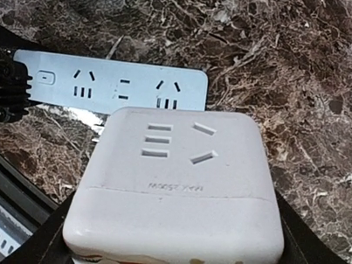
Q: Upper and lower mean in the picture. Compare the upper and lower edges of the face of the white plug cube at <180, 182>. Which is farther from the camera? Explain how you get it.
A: Normal (right, down, forward): [0.06, -0.76, -0.64]
Result: upper
